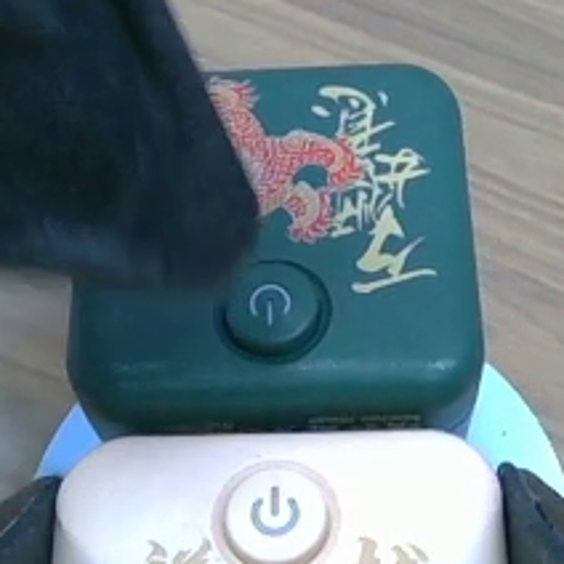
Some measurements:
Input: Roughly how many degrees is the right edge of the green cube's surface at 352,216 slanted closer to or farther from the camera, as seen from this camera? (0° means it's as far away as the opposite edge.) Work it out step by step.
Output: Normal (right, down, forward): [-0.07, -0.45, -0.89]
Result: Closer by 1 deg.
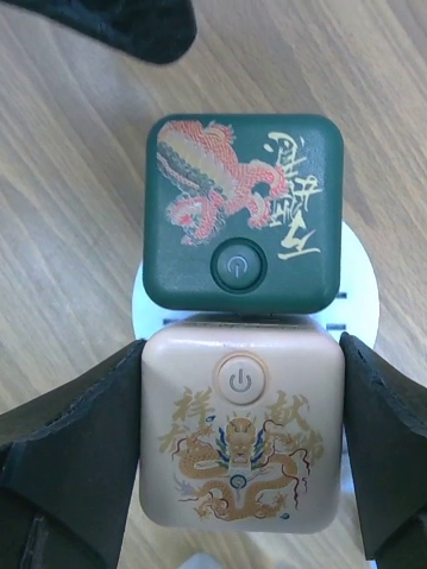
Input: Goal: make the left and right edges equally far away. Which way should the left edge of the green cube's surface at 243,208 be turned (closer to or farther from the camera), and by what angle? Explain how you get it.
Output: Normal (right, down, forward): [-0.12, 0.00, -0.99]
Result: Turn it closer to the camera by 4 deg.
